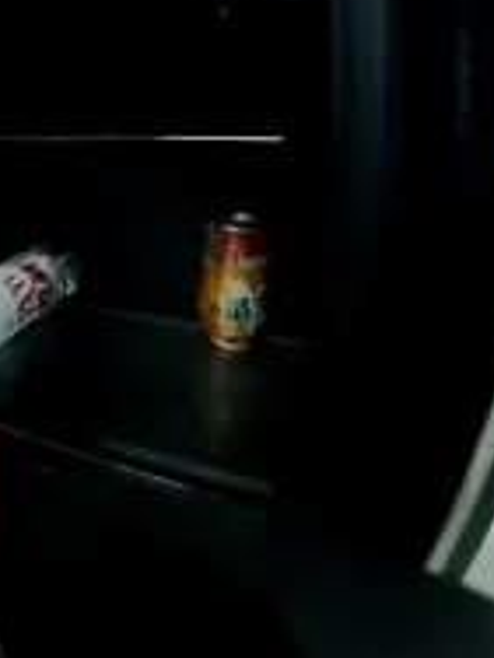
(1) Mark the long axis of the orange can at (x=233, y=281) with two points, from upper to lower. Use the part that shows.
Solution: (x=237, y=211) and (x=227, y=351)
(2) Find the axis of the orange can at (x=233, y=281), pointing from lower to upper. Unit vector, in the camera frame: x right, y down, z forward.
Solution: x=0.10, y=-0.92, z=-0.38
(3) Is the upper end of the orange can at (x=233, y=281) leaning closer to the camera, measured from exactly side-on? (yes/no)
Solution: Yes.
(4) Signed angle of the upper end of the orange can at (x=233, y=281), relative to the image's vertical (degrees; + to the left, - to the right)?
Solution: -4
